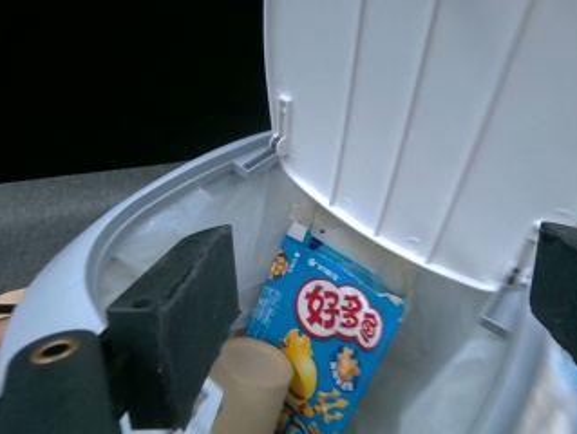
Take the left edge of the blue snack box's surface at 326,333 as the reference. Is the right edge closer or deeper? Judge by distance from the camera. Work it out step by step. Normal (right, down, forward): x=-0.51, y=0.00, z=-0.86
Result: closer
